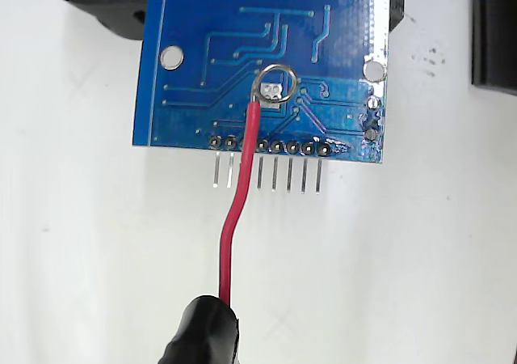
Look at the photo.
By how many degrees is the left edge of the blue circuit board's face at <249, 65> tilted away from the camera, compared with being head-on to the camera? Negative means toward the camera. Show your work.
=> Normal (right, down, forward): x=-0.02, y=0.06, z=-1.00
Result: 2
